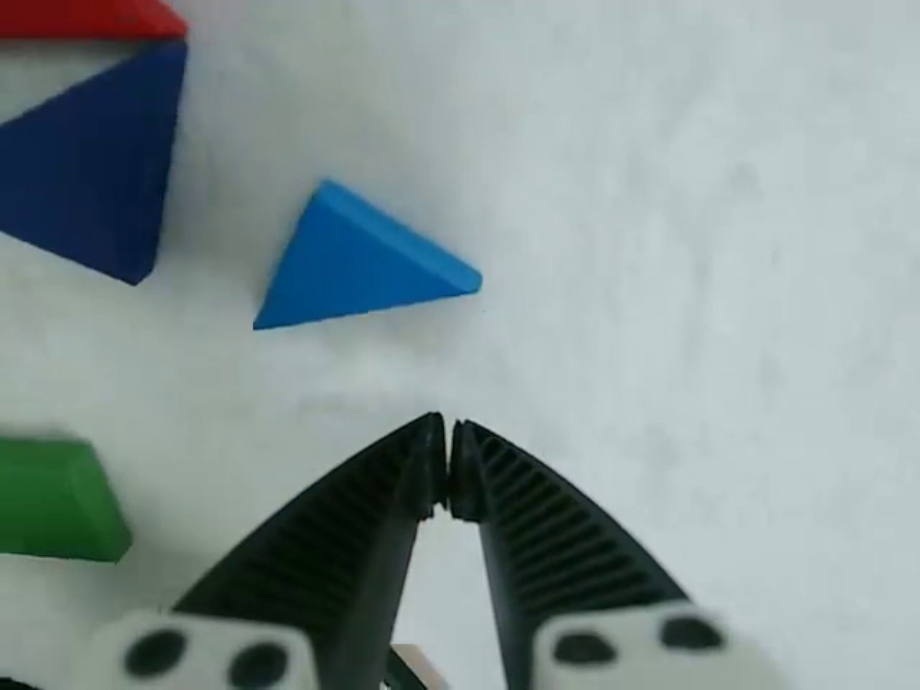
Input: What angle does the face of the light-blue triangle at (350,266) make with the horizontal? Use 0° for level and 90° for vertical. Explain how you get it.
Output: Normal (right, down, forward): (-0.20, 0.52, -0.83)
Up: (-0.14, 0.52, -0.85)
Result: 4°.
